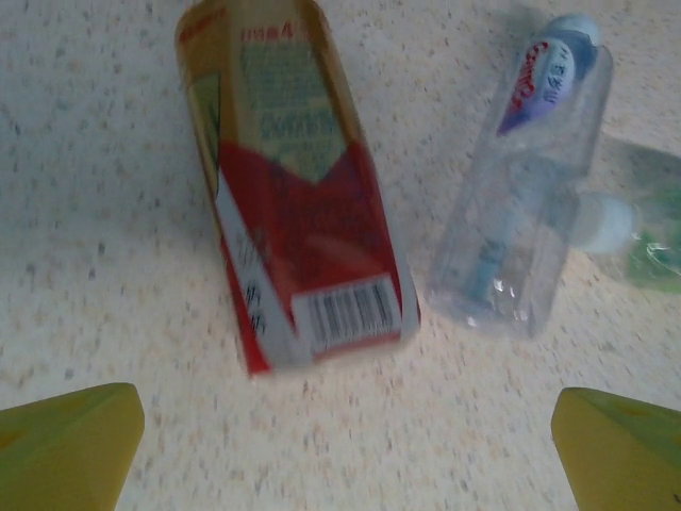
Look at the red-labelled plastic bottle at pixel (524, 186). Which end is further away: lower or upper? The upper end
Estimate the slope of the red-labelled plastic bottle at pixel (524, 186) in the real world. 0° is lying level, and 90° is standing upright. 7 degrees
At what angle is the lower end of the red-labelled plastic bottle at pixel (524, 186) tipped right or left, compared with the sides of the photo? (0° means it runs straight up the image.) 18 degrees left
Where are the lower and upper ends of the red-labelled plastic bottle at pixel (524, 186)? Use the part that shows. (478, 329) and (580, 14)
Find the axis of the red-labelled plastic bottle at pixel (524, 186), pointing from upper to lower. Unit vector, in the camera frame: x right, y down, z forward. [-0.36, 0.92, -0.14]
